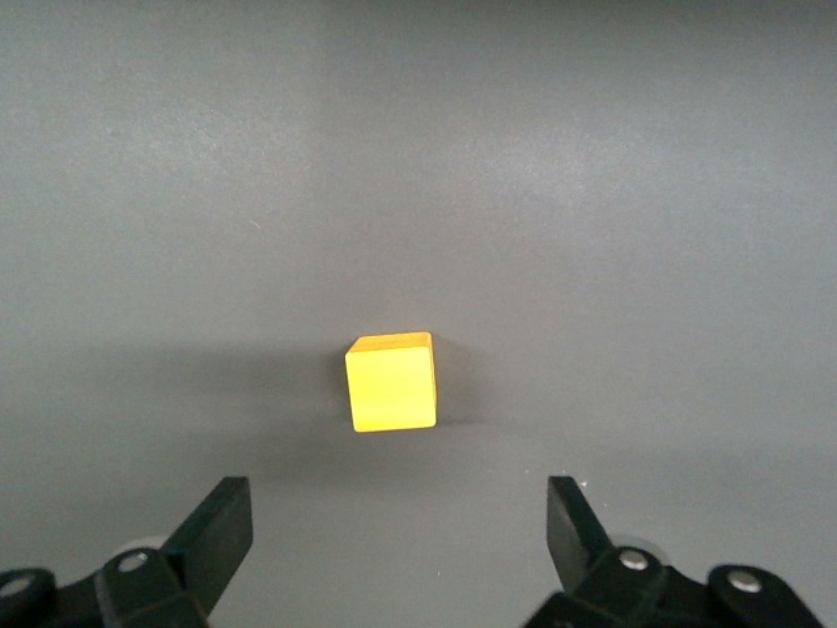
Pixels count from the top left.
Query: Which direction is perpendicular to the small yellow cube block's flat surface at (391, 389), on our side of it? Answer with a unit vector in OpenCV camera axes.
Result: (0.04, 0.14, -0.99)
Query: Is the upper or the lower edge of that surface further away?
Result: The lower edge.
